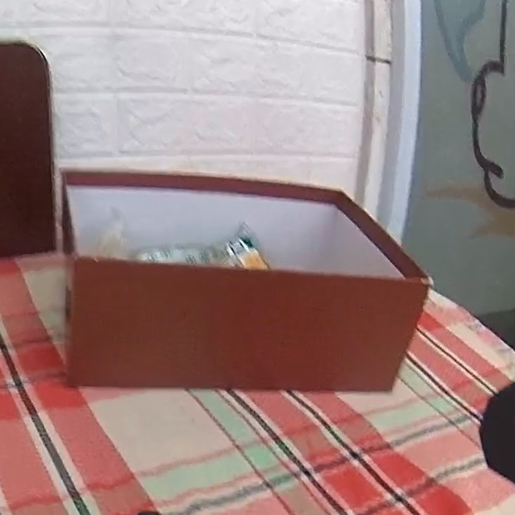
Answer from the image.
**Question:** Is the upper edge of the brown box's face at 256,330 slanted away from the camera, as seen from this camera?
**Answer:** no

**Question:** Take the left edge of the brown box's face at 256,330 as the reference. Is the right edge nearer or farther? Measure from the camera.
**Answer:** farther

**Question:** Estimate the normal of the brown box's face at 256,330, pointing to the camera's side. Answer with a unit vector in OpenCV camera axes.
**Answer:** (0.28, 0.45, -0.85)

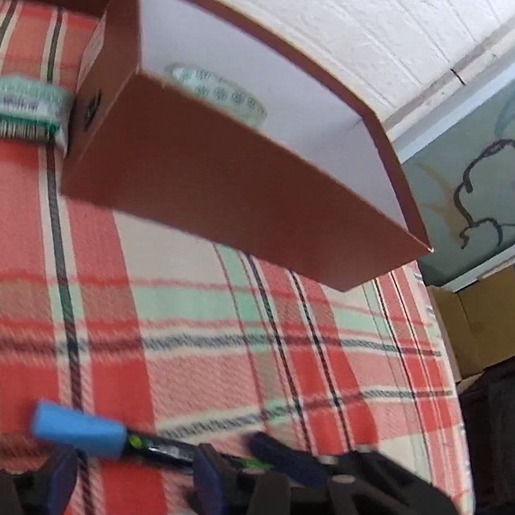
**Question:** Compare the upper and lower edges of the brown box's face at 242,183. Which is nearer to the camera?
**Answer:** upper

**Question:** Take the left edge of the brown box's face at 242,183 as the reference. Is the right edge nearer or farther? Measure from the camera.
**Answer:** farther

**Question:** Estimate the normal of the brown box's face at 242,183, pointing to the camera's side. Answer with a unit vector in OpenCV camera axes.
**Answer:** (0.09, 0.87, -0.48)

